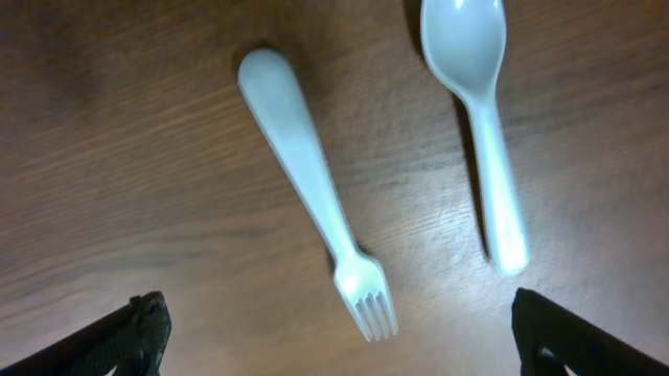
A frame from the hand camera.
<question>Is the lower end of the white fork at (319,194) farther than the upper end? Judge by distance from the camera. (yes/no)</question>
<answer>yes</answer>
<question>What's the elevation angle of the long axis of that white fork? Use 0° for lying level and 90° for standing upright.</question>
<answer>2 deg</answer>
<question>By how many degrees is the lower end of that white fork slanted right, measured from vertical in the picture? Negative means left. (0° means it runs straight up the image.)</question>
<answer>25</answer>
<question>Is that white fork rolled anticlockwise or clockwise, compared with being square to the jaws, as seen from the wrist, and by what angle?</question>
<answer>22 deg anticlockwise</answer>
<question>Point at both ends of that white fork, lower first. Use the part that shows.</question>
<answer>(386,337) and (252,51)</answer>
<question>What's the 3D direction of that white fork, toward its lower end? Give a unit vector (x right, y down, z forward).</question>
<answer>x=0.36, y=0.82, z=0.44</answer>
